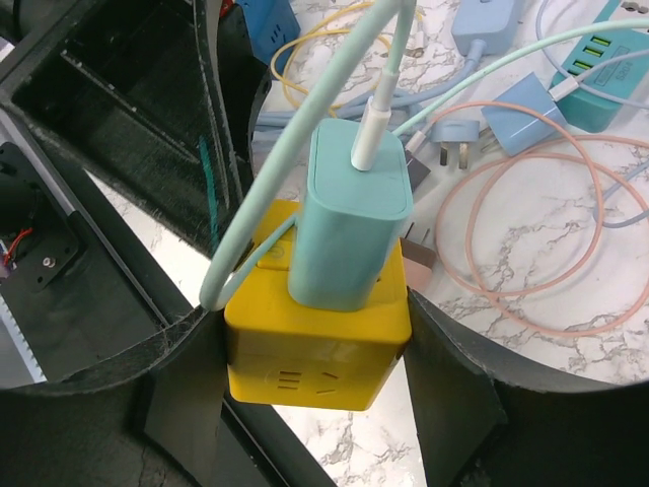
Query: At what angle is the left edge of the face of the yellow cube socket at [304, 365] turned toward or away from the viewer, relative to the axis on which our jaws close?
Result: Away from the viewer by 1 degree.
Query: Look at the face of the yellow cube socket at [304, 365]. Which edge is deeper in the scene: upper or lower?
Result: The lower edge.
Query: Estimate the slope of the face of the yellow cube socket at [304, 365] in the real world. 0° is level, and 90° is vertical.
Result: 61 degrees.
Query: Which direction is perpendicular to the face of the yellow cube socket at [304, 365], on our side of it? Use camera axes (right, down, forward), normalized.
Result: x=-0.01, y=0.70, z=-0.72
